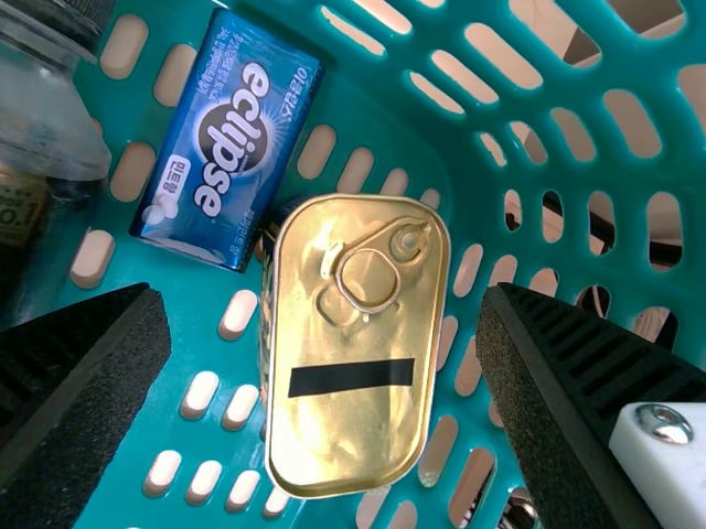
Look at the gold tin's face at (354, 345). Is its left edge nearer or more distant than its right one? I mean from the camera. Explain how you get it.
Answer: Normal (right, down, forward): [0.30, 0.21, -0.93]
Result: Nearer.
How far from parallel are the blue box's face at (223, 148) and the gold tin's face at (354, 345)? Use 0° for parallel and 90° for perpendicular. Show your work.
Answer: Normal (right, down, forward): [0.27, 0.19, -0.94]
Other normal: [0.30, 0.21, -0.93]
Result: 2°.
